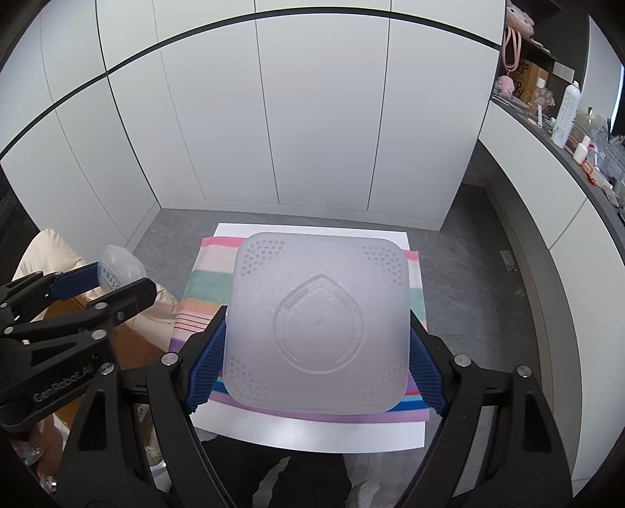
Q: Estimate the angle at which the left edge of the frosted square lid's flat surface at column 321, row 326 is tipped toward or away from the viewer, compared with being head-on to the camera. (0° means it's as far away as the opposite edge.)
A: 2 degrees toward
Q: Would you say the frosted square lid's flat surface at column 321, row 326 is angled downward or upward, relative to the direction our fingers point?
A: up
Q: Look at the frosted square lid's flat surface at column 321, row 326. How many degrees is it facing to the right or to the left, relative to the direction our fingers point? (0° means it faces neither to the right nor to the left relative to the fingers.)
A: 0 degrees
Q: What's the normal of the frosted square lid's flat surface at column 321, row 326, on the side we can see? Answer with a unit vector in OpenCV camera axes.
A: [-0.01, -0.26, -0.96]
